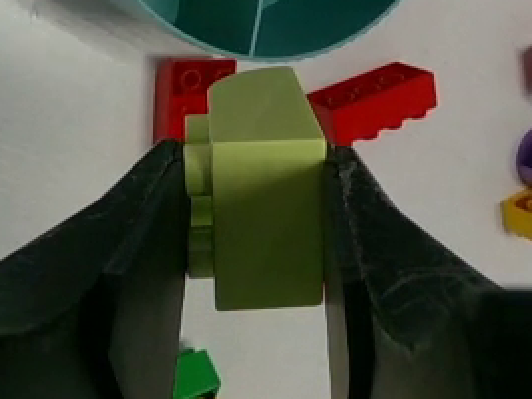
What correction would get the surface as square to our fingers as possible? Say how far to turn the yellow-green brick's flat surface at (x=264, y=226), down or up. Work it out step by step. Normal (right, down, forward): x=0.06, y=0.38, z=-0.92
Fingers: x=0.02, y=-0.86, z=0.50
Result: Turn it 37° down.
